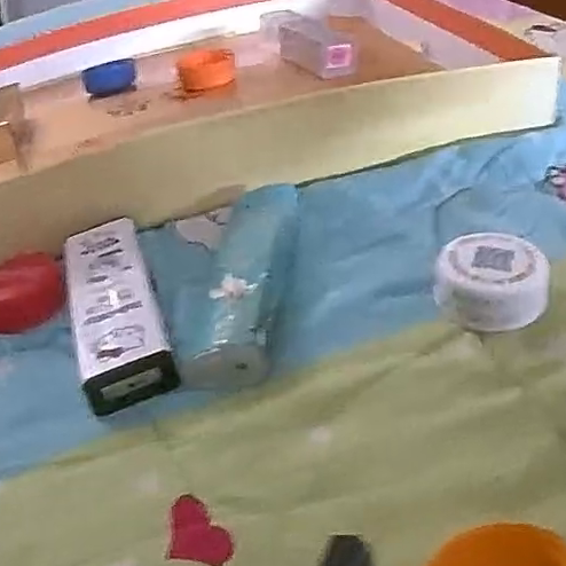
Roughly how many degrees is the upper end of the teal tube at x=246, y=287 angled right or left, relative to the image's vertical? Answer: Right by 13°.
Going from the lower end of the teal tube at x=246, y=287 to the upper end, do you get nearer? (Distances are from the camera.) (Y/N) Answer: N
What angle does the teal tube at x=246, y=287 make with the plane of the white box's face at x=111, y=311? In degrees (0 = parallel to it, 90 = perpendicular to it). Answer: 1°.
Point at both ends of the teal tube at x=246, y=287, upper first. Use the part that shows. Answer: x=274, y=180 and x=223, y=395
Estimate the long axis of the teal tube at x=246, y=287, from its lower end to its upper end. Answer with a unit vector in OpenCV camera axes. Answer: x=0.10, y=-0.59, z=0.80
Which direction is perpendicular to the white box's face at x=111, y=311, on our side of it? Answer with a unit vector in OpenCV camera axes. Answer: x=-0.16, y=-0.81, z=-0.57
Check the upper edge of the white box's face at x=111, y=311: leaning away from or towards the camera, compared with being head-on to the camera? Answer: Away from the camera.
